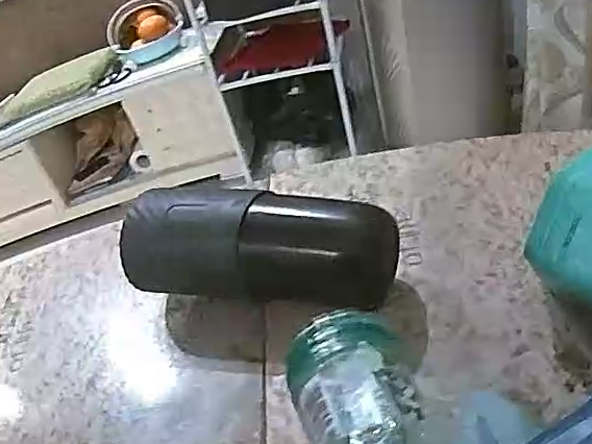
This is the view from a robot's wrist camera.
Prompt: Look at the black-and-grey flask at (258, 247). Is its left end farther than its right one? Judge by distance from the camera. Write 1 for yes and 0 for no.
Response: 1

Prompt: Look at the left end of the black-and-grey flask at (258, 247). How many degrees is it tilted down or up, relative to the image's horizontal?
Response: 7 degrees up

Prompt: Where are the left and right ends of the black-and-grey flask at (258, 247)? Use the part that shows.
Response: (119, 235) and (397, 268)

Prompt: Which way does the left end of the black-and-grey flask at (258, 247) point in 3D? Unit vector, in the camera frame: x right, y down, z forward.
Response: (-0.93, -0.14, 0.33)

